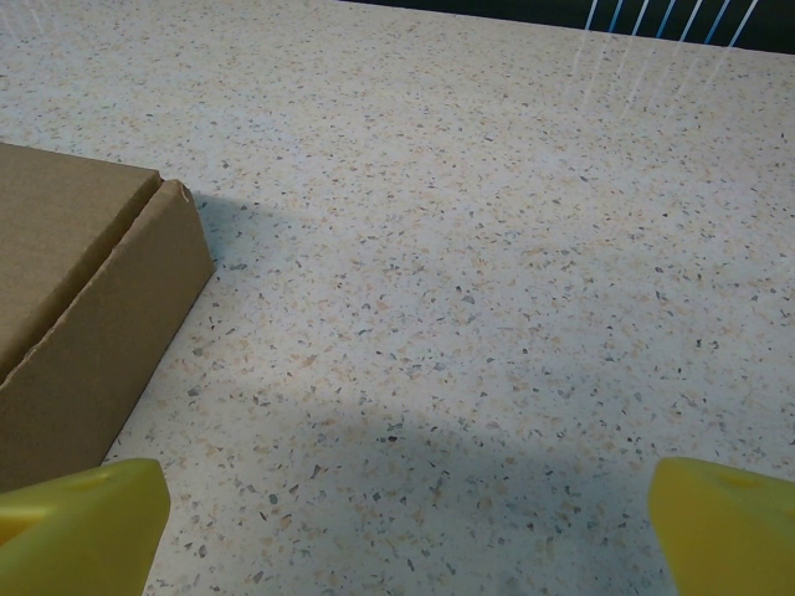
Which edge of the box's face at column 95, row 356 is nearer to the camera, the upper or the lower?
the upper edge

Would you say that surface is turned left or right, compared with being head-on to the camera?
right

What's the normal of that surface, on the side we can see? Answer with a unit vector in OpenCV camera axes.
[0.97, 0.18, -0.13]

